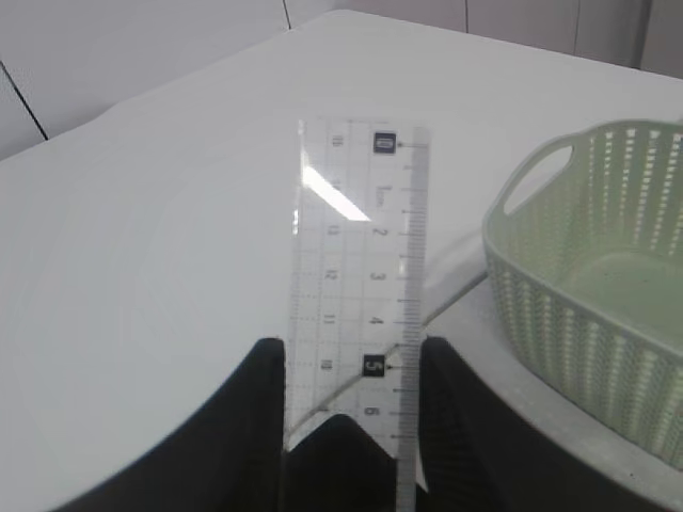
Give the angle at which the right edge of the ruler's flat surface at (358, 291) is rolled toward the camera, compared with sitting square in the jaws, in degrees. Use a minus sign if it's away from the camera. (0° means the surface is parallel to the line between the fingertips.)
2
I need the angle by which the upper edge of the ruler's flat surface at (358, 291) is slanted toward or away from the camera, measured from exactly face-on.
toward the camera by 9 degrees
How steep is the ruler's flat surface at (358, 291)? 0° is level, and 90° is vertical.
54 degrees
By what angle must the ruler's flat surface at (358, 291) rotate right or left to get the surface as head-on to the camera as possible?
turn it right by 1 degree
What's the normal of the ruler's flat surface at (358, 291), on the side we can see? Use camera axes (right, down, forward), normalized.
[-0.04, 0.10, -0.99]
